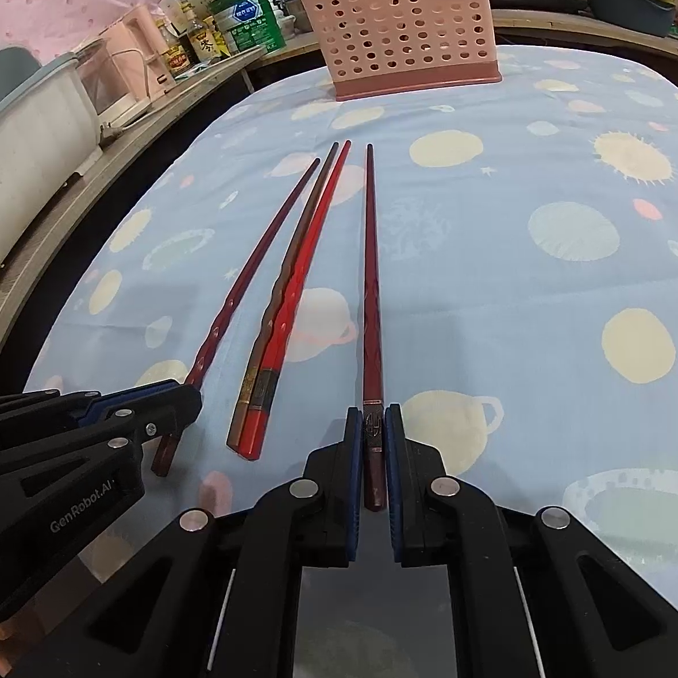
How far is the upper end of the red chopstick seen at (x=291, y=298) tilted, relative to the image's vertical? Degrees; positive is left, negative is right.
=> -18
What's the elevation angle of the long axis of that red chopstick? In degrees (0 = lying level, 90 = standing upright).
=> 0°.
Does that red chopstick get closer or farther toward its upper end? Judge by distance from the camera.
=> Farther.
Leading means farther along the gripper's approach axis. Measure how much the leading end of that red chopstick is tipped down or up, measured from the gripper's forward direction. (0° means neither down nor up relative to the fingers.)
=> Up by 43°.
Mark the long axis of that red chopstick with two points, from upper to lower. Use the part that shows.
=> (x=349, y=140) and (x=247, y=459)
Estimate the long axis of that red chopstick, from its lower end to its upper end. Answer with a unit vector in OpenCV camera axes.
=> (0.17, -0.85, 0.50)
